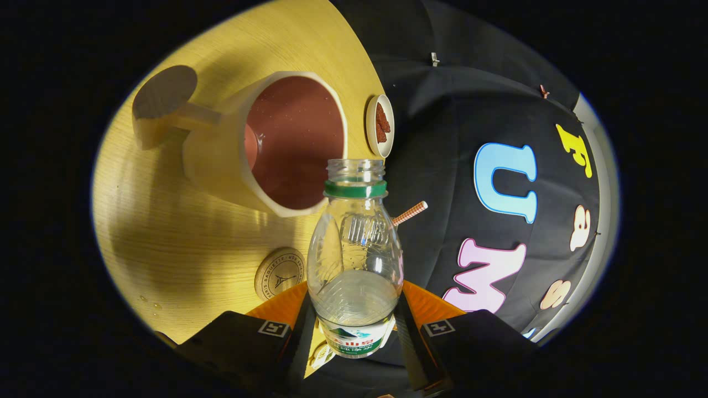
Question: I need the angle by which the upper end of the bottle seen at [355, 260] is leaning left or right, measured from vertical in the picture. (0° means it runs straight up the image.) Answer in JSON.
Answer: {"direction": "right", "degrees": 1}

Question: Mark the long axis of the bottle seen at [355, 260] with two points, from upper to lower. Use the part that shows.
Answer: [356, 159] and [354, 358]

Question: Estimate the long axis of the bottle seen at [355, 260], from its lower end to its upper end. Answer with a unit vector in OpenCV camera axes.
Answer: (0.01, -1.00, 0.04)

